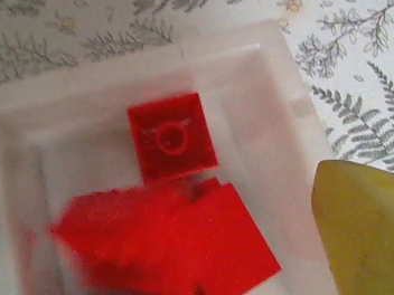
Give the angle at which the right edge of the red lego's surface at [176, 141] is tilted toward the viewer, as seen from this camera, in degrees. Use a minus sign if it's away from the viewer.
-1
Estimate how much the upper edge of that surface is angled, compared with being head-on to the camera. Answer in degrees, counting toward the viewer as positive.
-6
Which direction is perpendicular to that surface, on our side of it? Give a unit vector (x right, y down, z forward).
(0.06, -0.10, -0.99)
